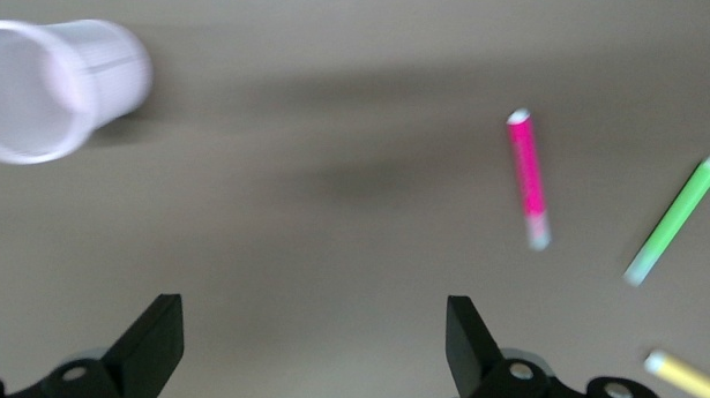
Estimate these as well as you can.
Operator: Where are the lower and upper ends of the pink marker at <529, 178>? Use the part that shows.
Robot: <542, 249> and <516, 109>
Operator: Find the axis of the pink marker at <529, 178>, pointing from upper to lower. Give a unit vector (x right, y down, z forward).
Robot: x=0.30, y=0.83, z=0.47
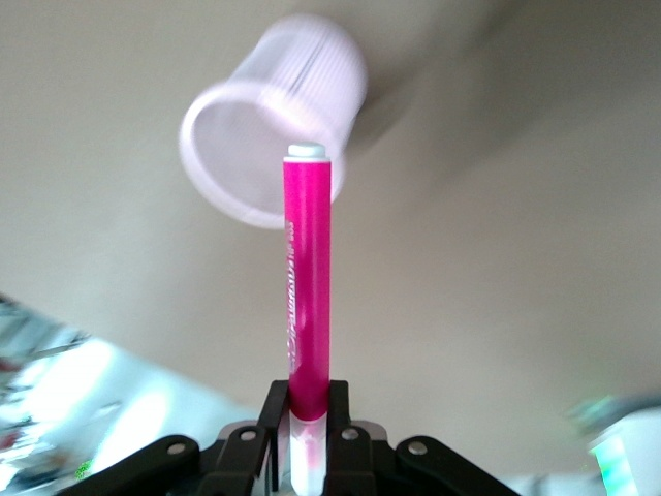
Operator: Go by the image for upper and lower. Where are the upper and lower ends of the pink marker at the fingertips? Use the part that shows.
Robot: <306, 143> and <310, 495>
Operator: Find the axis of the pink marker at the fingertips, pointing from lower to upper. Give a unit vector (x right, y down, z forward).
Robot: x=0.01, y=-0.96, z=-0.28
